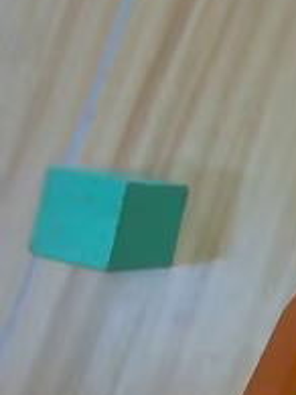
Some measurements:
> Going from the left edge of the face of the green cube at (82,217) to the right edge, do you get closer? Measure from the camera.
yes
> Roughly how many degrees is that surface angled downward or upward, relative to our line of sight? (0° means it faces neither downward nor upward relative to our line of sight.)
0 deg
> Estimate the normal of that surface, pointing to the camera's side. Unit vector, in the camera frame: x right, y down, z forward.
(-0.63, -0.02, -0.78)
